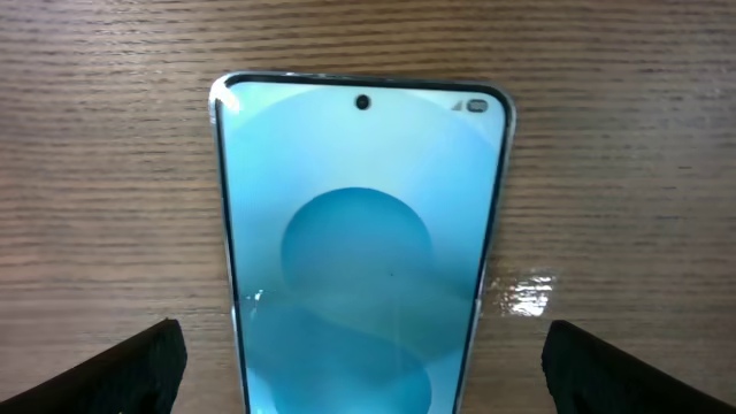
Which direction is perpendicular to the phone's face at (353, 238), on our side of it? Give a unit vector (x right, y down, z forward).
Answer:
(-0.01, 0.35, -0.94)
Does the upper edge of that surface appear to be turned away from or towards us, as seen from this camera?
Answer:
Towards.
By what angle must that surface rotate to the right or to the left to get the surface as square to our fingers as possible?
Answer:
0°.
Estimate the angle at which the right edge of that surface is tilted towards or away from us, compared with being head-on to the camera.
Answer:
Towards by 3°.
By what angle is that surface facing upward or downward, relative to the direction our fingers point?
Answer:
Up by 6°.
